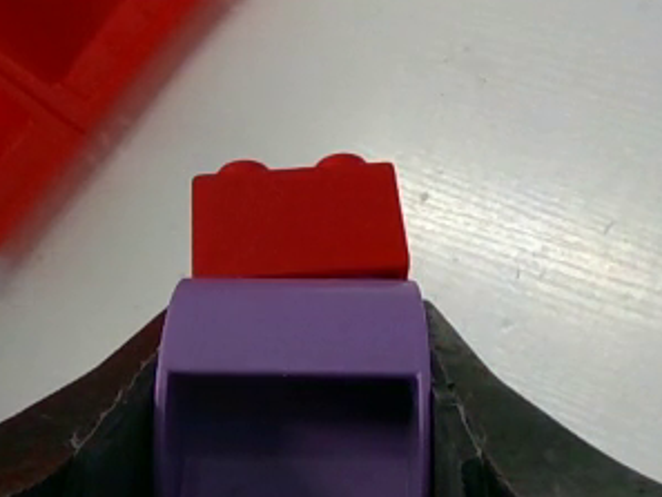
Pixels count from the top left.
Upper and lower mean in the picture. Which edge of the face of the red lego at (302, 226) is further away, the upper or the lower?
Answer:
upper
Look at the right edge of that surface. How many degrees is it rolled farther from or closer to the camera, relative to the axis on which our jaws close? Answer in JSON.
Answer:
{"direction": "none", "degrees": 0}
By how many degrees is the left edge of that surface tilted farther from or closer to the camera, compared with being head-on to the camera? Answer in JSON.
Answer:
{"direction": "farther", "degrees": 3}
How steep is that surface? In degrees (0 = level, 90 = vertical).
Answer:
34 degrees
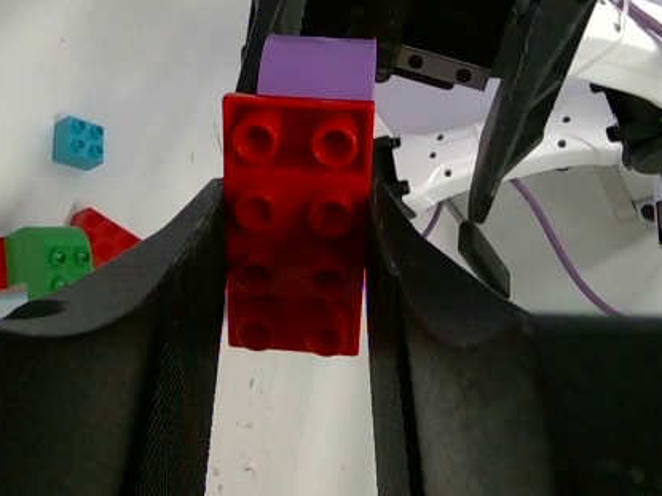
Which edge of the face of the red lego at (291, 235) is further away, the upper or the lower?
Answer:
lower
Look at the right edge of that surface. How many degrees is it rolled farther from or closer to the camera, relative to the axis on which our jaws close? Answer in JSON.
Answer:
{"direction": "none", "degrees": 0}
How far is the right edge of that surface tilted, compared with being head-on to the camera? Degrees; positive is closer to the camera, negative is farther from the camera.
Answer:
4
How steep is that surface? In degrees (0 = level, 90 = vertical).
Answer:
70 degrees
